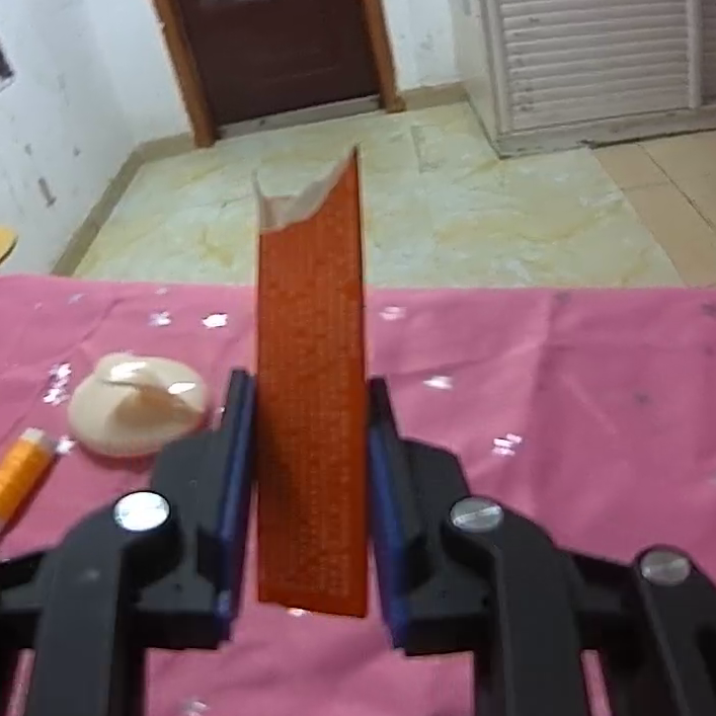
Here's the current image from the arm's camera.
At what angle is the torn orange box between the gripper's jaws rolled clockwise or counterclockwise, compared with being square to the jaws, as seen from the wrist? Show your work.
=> Ends: upper [308, 151]; lower [312, 617]
Axis, lower to upper (right, down, forward): x=-0.03, y=-0.98, z=0.20
Fingers: x=-0.08, y=-0.42, z=0.90
Result: 0 degrees
